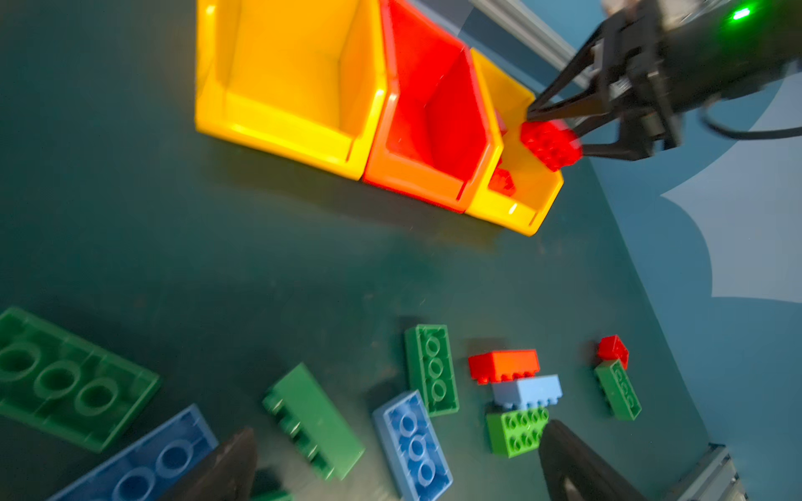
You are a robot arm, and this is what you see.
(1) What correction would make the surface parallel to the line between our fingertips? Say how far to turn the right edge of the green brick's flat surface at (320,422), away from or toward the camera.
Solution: Turn it toward the camera by 31 degrees.
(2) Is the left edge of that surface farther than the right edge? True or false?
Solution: False.
